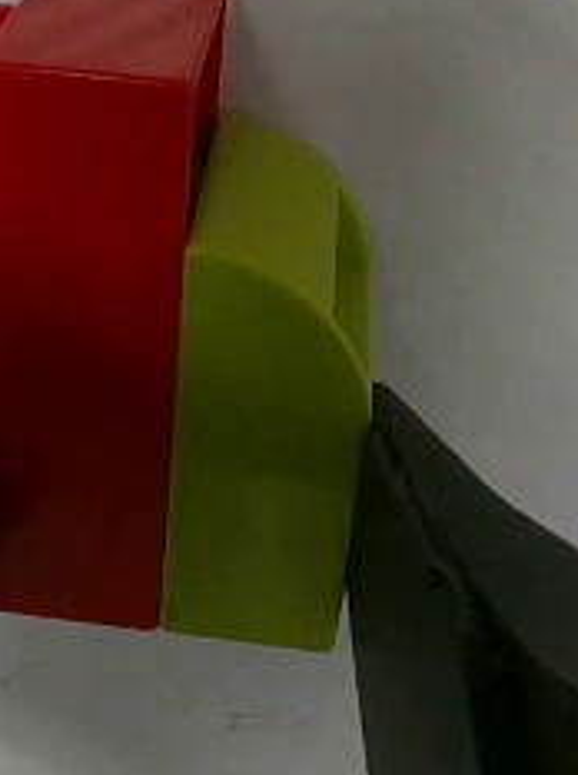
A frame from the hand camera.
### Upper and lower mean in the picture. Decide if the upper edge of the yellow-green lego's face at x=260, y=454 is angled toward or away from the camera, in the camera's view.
Toward.

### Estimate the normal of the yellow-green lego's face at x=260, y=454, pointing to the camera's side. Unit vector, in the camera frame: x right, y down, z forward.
x=-0.06, y=0.53, z=-0.85

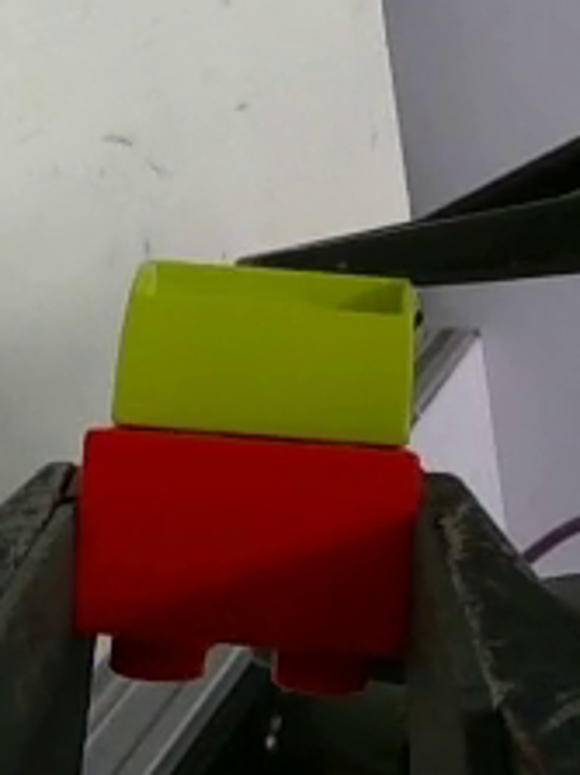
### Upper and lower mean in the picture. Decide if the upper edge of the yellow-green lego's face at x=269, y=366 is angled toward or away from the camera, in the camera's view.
Away.

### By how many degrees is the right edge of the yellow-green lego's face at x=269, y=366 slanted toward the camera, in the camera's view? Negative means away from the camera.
0

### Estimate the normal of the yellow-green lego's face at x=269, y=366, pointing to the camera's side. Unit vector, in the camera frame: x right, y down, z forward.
x=0.01, y=-0.29, z=-0.96

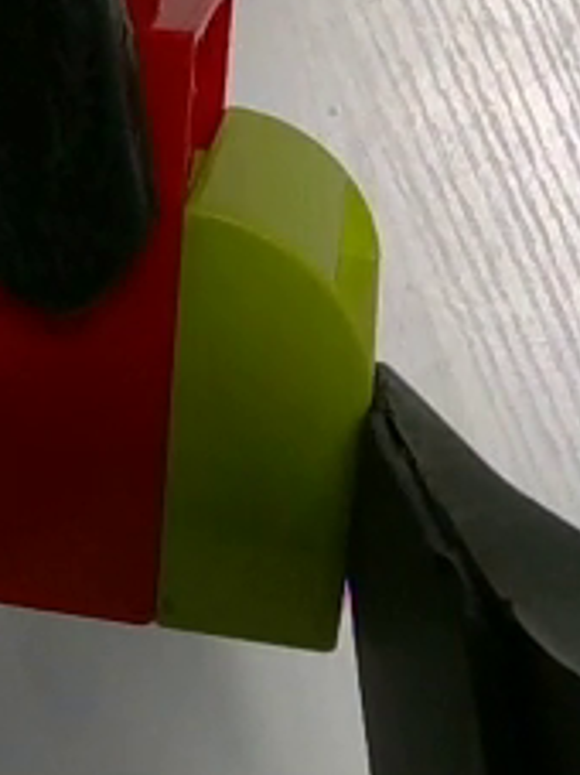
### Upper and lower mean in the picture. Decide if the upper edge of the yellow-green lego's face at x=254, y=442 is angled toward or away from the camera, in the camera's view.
Toward.

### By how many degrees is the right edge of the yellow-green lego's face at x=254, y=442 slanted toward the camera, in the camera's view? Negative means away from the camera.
6

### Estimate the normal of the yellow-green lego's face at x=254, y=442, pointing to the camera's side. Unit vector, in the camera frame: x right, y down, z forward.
x=-0.06, y=0.43, z=-0.90

